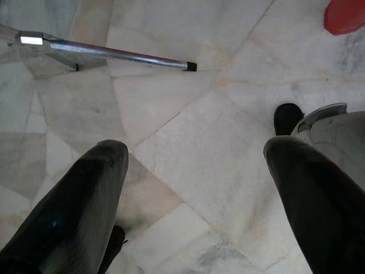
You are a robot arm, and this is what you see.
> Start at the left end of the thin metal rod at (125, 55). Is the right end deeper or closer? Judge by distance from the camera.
Deeper.
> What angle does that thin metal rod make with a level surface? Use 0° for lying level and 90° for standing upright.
56 degrees.
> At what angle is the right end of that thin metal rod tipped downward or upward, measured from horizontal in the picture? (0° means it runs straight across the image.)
9 degrees down.
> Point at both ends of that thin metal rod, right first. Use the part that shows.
(190, 66) and (48, 43)
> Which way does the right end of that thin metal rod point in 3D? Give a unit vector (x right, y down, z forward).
x=0.77, y=-0.07, z=0.64
